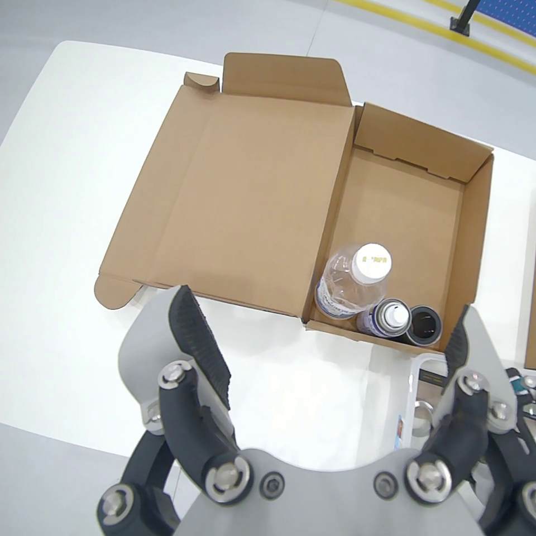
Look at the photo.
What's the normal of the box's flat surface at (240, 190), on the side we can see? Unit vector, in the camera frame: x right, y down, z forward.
(-0.28, -0.30, -0.91)

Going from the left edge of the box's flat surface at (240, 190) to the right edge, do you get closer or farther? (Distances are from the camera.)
closer

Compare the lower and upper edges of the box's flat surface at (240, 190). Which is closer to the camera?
lower

